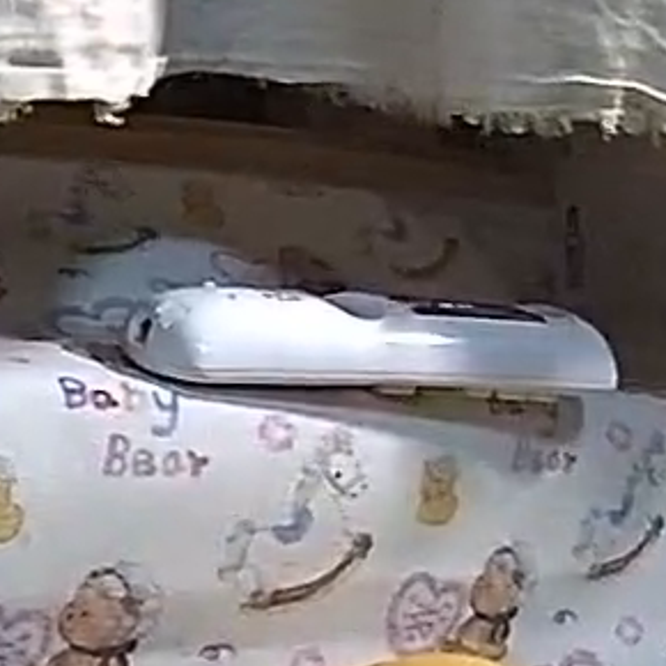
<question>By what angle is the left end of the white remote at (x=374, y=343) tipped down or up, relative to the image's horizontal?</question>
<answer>3° up.</answer>
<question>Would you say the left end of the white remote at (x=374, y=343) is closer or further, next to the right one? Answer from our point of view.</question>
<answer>Closer.</answer>
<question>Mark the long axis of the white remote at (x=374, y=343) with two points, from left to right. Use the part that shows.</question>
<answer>(x=129, y=335) and (x=617, y=358)</answer>
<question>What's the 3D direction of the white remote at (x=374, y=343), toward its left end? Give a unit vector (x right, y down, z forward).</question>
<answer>(-0.88, -0.02, -0.48)</answer>
